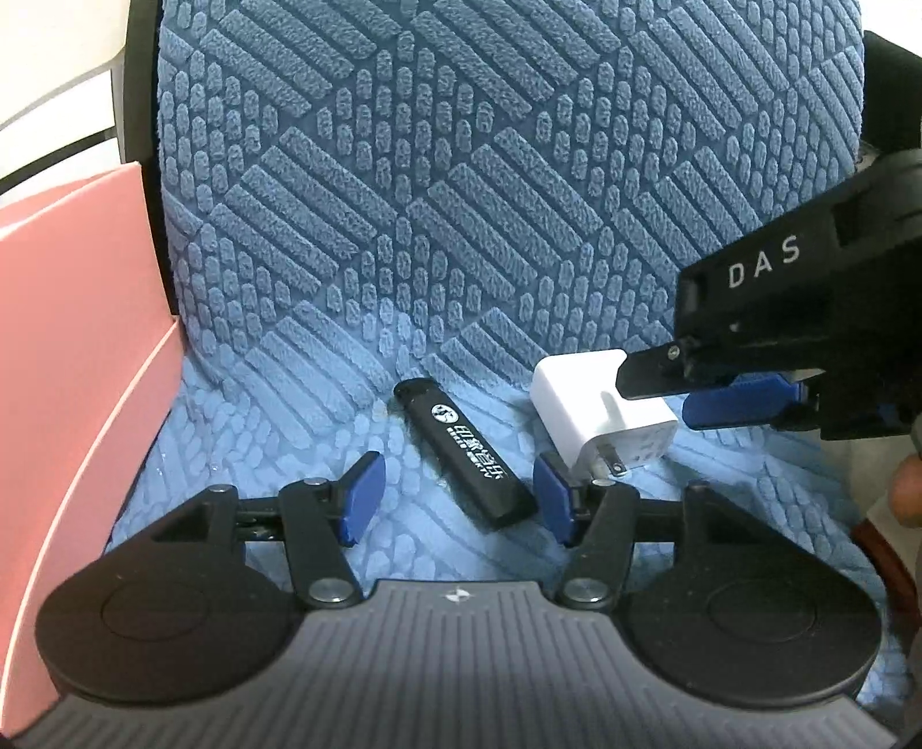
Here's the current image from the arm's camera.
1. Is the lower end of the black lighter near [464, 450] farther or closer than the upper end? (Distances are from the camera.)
closer
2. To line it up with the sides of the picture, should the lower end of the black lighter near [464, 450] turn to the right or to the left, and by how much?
turn it left by 39°
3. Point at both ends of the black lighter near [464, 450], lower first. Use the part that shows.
[523, 521] and [406, 377]
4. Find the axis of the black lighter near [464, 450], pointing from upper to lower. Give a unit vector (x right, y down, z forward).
[0.55, 0.58, -0.60]
